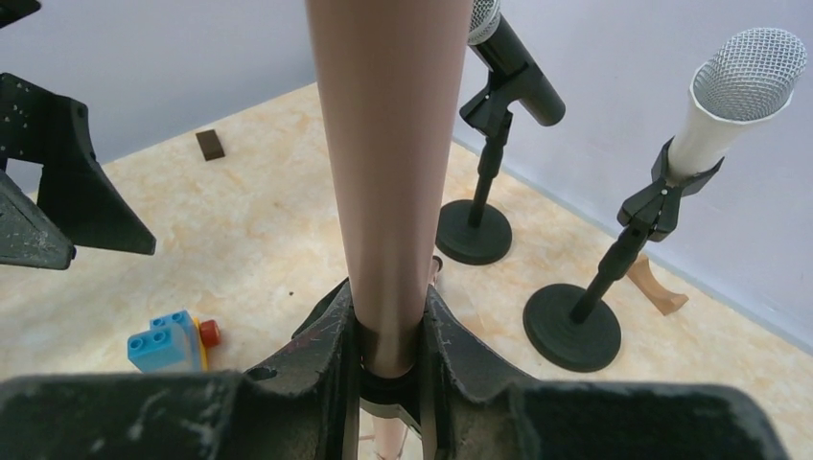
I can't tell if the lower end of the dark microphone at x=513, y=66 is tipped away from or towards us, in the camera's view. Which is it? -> away
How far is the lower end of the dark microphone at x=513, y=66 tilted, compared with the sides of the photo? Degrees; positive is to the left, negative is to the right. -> -40
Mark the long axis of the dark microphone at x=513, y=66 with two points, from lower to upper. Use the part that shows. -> x=558, y=121 and x=466, y=9
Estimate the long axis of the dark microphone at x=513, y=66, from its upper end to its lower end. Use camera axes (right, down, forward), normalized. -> (0.61, 0.18, 0.77)
